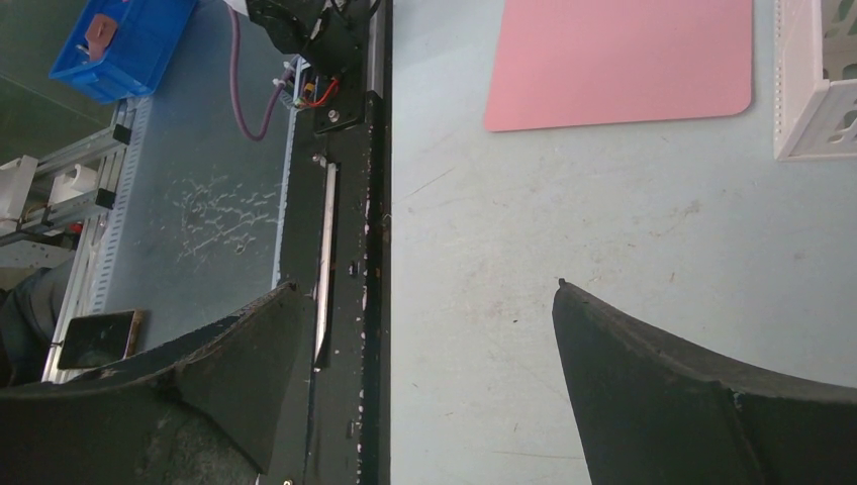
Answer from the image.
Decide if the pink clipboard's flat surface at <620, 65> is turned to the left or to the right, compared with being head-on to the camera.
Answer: Left
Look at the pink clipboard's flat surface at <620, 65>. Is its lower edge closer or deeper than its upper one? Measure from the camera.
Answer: Closer
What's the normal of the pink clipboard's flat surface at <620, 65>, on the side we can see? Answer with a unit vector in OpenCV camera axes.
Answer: [-0.45, -0.29, -0.84]
